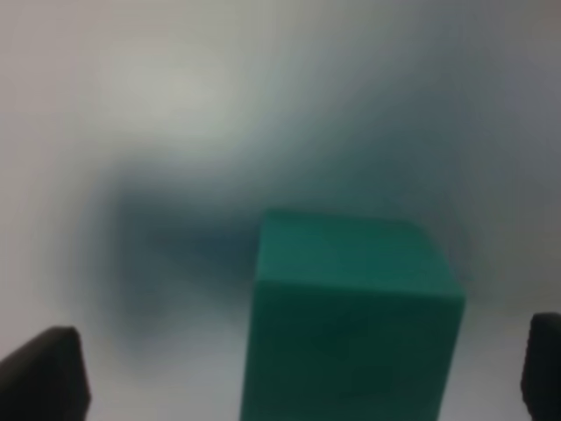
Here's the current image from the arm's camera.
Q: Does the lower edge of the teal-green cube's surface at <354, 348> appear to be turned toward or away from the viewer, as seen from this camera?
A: away from the viewer
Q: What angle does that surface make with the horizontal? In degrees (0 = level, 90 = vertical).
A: 2 degrees
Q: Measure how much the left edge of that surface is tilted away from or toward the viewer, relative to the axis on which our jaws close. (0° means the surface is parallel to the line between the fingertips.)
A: 1 degree away from the viewer
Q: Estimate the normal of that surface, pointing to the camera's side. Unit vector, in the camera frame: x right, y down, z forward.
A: (-0.02, 0.30, -0.95)
